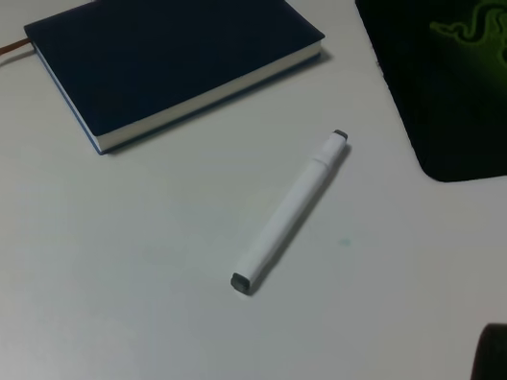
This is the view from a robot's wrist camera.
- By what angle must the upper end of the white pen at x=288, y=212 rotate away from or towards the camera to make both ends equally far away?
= turn it 33 degrees towards the camera
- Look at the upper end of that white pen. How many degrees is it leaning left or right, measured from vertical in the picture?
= 34 degrees right
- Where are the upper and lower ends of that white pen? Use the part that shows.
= x=343, y=132 and x=236, y=289
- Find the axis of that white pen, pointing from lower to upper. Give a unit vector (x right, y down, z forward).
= (0.50, -0.69, 0.53)
